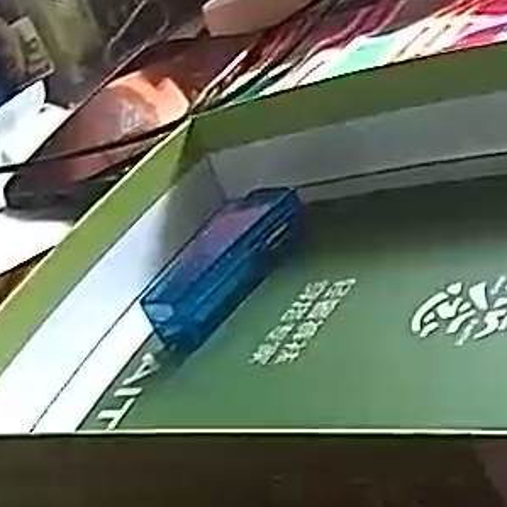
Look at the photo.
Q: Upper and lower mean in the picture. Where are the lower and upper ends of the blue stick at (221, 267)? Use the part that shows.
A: (154, 349) and (293, 189)
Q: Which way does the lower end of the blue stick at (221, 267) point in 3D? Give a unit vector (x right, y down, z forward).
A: (-0.62, 0.65, -0.43)
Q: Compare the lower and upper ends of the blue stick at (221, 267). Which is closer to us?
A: Lower
